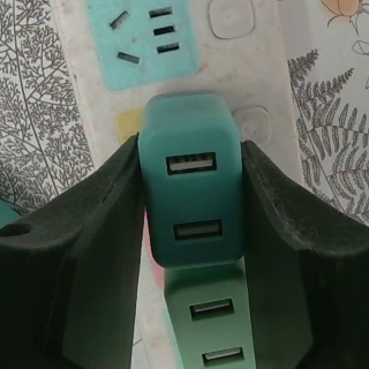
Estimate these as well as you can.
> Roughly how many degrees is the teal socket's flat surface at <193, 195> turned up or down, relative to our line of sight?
22° down.
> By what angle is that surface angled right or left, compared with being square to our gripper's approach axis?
2° right.
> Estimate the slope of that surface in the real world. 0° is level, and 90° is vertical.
8°.
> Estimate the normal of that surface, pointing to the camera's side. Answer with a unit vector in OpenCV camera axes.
[0.00, 0.36, -0.93]
